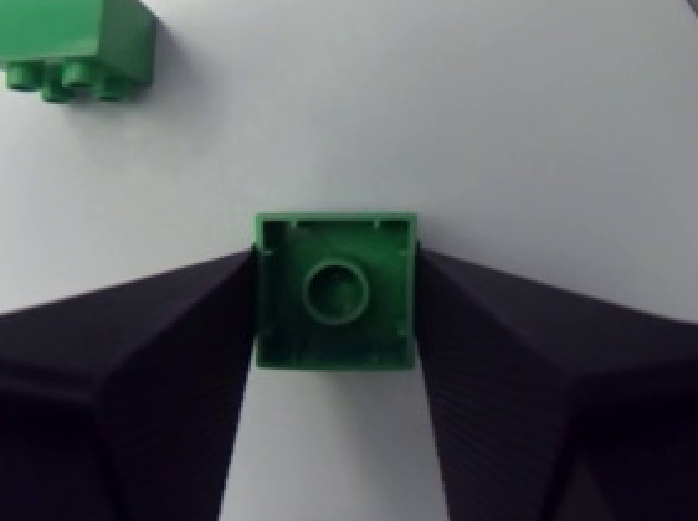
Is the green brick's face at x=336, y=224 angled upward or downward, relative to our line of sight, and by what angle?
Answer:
5° downward.
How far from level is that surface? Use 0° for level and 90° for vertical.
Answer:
3°.
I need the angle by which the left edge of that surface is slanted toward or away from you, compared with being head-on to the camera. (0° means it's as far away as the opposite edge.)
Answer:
2° away from me.
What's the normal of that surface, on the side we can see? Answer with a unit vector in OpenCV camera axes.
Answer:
(-0.02, 0.16, -0.99)
